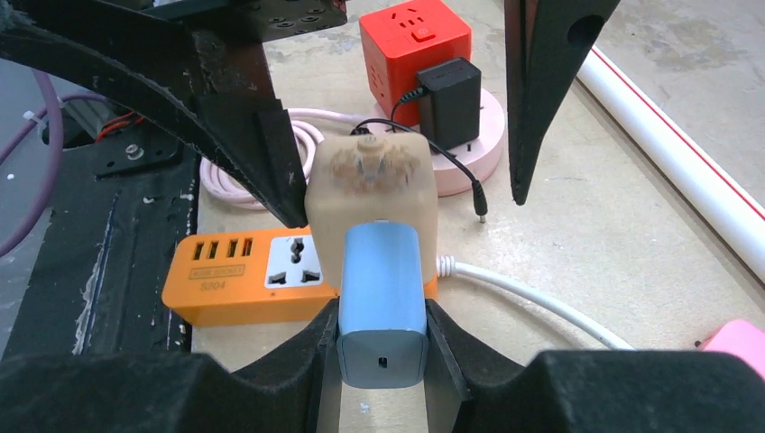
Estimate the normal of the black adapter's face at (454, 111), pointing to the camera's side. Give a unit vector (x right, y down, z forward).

(0.37, 0.67, -0.64)

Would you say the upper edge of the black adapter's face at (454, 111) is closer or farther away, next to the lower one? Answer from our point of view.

Closer

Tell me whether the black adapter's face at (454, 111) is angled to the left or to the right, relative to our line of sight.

Right

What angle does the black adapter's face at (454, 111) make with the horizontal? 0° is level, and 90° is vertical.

85°

